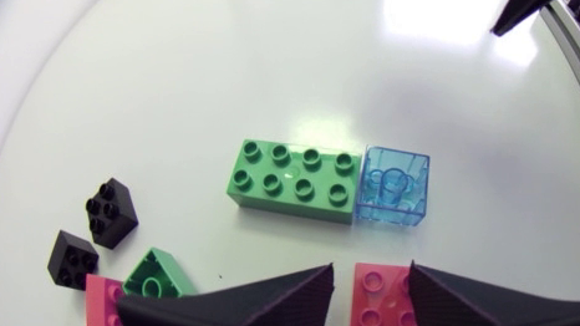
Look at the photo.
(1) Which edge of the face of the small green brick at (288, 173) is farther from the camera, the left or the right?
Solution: The left edge
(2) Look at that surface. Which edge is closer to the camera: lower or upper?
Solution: The lower edge
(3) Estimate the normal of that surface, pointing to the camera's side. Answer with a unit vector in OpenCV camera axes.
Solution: x=-0.18, y=-0.46, z=-0.87
